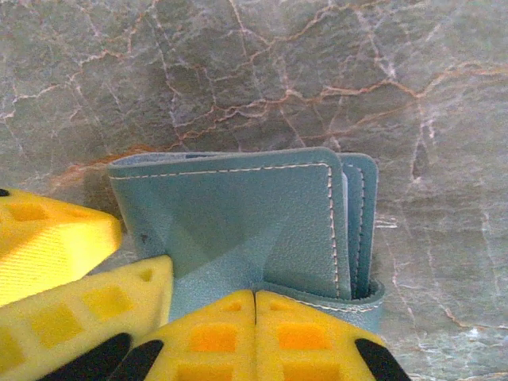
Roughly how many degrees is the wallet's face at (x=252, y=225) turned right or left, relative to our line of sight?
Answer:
left by 19 degrees
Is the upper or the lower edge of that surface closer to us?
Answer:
upper
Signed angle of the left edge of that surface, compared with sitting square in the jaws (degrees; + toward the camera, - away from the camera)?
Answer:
-15
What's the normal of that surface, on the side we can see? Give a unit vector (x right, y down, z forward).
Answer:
(-0.27, 0.40, -0.87)
